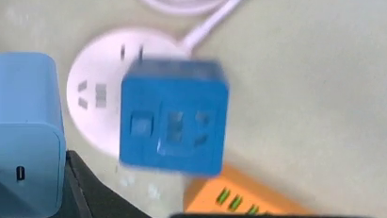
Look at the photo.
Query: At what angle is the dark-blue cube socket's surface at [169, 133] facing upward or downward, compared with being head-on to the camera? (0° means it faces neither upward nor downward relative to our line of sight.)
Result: 21° downward
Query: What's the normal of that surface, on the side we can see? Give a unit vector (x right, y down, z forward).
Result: [0.01, 0.30, -0.95]
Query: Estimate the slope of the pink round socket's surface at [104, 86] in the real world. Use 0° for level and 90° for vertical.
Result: 1°
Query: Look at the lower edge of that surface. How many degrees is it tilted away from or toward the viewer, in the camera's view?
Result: 14° away from the viewer
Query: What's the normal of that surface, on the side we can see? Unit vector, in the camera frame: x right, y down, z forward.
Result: [0.01, 0.29, -0.96]
